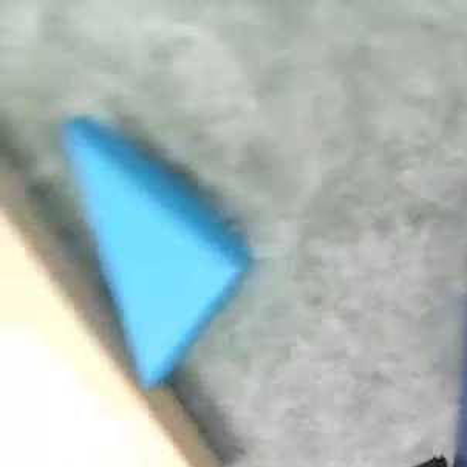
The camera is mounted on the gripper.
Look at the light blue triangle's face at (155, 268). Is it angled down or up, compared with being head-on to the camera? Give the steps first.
Normal (right, down, forward): (-0.36, 0.28, -0.89)
Result: Down.

